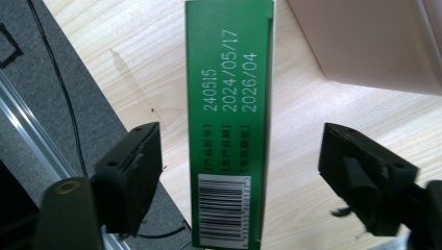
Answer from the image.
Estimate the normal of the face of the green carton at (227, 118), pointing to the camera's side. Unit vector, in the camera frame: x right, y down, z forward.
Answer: [-0.08, 0.24, -0.97]
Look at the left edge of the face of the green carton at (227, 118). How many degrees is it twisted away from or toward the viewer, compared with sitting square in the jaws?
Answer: 5 deg away from the viewer
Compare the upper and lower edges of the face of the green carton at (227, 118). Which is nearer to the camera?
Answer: the upper edge
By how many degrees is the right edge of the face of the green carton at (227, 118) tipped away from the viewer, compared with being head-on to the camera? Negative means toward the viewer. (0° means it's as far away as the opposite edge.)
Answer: -3
